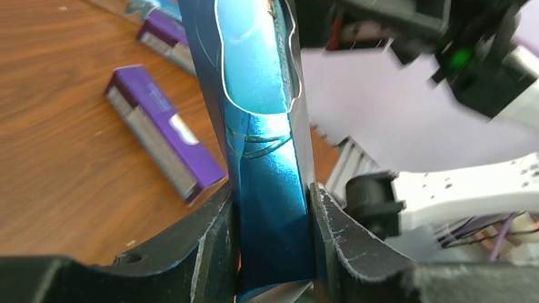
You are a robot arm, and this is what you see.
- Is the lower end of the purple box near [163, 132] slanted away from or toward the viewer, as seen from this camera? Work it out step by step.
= Ends: lower [207, 191]; upper [116, 69]
Axis, upper to lower (right, down, forward): (0.62, 0.78, -0.10)
Result: Toward
